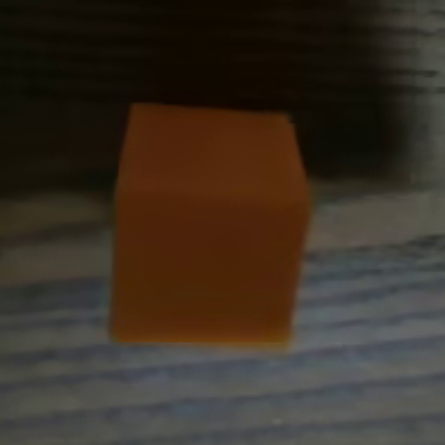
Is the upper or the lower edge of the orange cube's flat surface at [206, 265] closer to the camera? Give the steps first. Normal (right, down, forward): [0.01, 0.52, -0.85]
Result: Upper.
